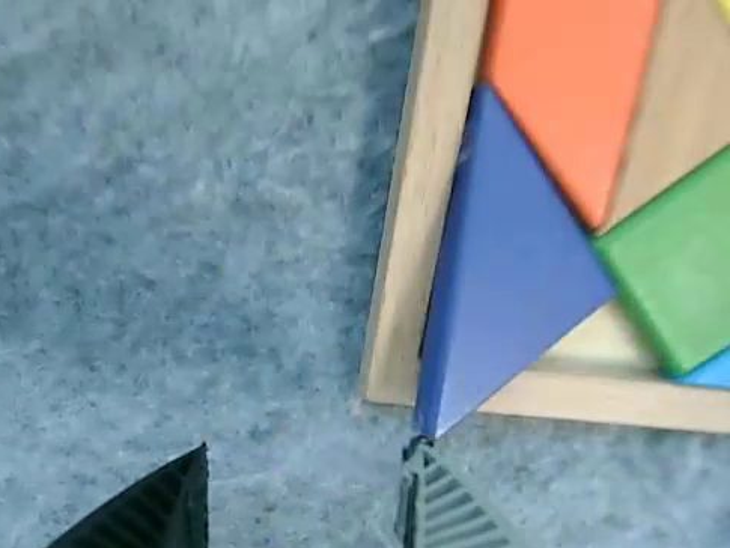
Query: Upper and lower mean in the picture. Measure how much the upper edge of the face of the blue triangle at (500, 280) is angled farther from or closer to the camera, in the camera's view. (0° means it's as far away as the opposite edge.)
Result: Closer to the camera by 3°
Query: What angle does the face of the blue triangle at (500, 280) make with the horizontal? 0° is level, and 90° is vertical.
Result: 16°
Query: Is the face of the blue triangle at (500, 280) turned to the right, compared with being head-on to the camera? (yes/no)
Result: Yes
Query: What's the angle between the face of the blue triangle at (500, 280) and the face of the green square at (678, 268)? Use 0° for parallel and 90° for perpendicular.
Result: 15°
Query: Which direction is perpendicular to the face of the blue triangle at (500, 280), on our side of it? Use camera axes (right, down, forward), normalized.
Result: x=0.32, y=0.03, z=-0.95
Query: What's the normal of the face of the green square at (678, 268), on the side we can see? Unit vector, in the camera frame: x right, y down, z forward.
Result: x=0.14, y=0.21, z=-0.97
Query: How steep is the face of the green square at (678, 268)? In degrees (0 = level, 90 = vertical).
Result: 2°
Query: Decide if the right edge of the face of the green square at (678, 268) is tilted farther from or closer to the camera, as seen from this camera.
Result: Farther from the camera
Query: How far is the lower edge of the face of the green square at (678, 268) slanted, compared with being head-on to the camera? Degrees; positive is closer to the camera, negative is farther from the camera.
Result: -15
